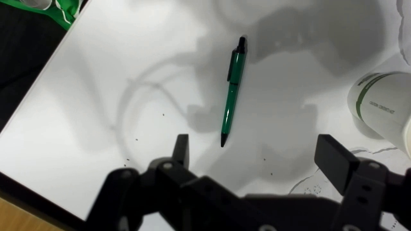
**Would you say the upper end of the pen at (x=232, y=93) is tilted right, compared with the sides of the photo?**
Yes.

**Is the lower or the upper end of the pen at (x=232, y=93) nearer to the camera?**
The upper end.

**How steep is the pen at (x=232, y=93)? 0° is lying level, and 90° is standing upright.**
1°.

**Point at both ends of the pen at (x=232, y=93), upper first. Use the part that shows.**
(x=242, y=36) and (x=223, y=147)

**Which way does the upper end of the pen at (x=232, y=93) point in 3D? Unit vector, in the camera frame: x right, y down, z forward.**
[0.13, -0.94, -0.32]

